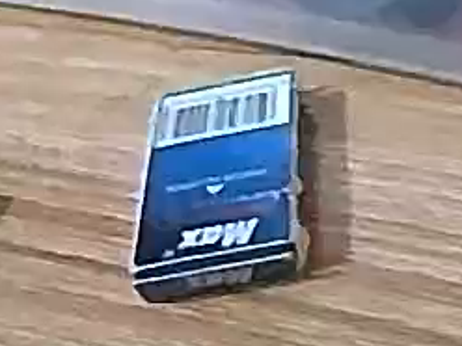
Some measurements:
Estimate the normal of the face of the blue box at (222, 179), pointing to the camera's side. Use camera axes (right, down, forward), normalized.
x=-0.27, y=-0.75, z=-0.61
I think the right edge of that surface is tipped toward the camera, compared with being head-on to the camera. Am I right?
Yes.
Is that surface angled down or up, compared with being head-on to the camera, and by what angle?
50° up.
